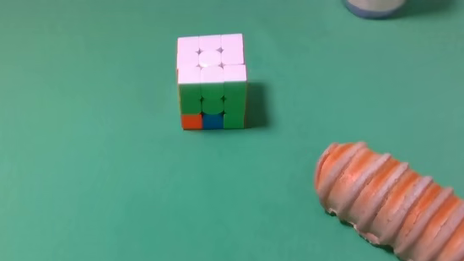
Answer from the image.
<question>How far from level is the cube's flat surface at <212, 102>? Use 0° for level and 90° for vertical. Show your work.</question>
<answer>Normal (right, down, forward): [0.04, 0.74, -0.68]
Up: [0.00, -0.63, -0.77]
Result: 87°</answer>
